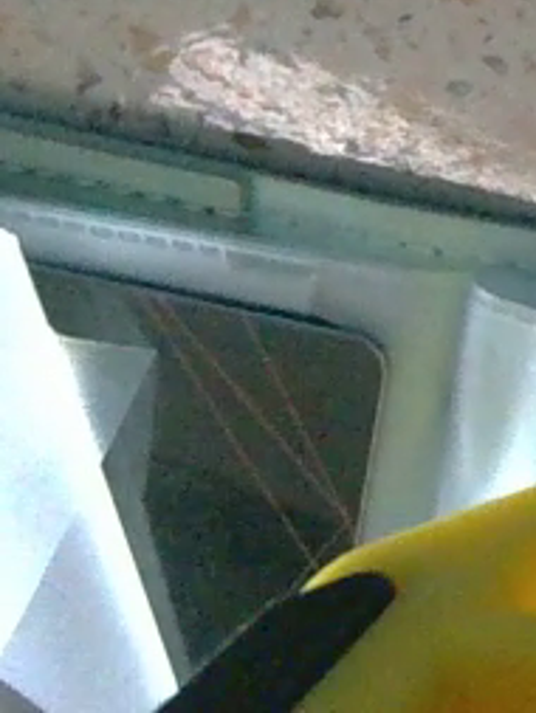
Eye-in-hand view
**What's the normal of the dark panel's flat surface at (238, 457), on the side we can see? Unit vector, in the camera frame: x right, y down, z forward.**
[-0.42, 0.42, -0.81]

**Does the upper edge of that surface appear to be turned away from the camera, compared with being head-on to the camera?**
no

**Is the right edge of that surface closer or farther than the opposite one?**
closer

